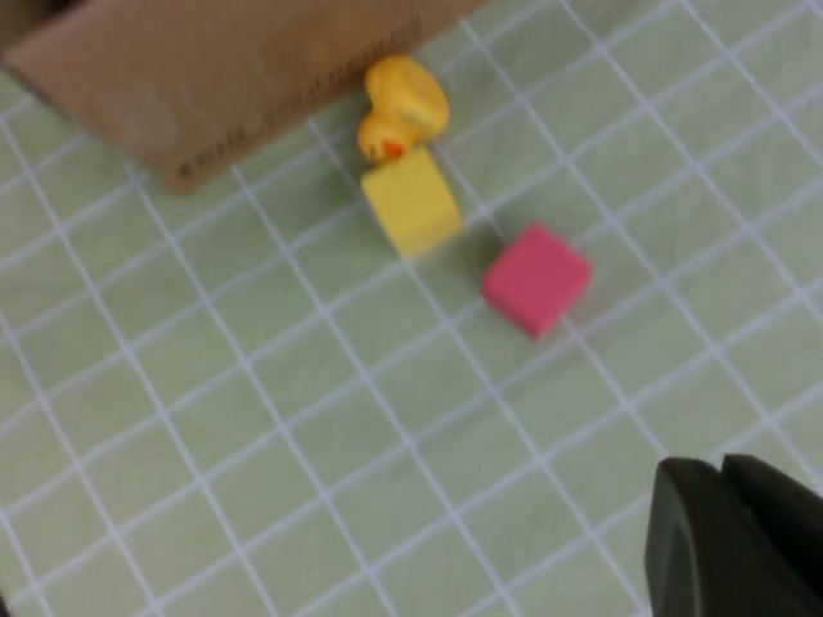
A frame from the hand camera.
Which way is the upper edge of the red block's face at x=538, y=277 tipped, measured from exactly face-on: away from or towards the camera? away from the camera
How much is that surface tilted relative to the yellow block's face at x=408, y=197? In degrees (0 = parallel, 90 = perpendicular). 4°
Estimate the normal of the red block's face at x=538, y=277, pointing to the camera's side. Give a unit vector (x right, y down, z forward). (-0.12, -0.23, -0.97)
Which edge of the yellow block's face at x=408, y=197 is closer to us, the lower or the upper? the lower edge
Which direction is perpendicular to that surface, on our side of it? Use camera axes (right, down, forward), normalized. (-0.15, -0.16, -0.98)
